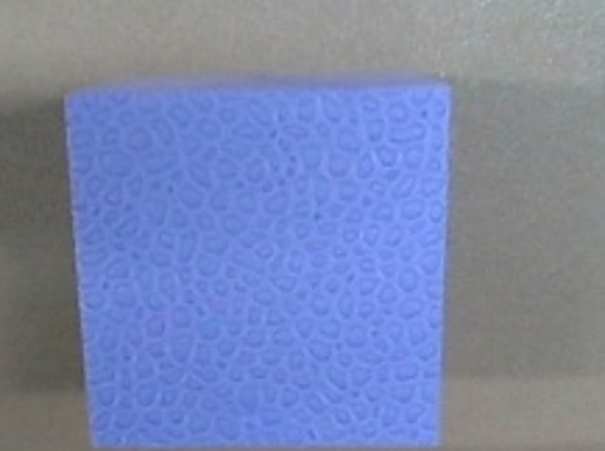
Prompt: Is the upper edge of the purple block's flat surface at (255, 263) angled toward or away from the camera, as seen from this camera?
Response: Toward

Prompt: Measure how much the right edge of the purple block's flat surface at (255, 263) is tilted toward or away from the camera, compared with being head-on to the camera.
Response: 3° toward

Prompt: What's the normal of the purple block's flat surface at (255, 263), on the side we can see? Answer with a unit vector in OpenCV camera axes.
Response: [-0.01, 0.17, -0.99]

